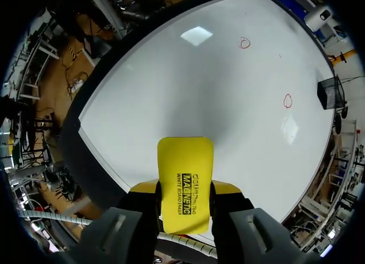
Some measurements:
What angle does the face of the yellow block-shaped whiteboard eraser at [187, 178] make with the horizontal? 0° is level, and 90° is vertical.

6°

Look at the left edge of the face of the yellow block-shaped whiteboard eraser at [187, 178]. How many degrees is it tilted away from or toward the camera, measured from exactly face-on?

Toward by 3°

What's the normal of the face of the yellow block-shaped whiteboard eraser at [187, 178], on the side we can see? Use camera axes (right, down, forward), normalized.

[0.01, -0.06, -1.00]

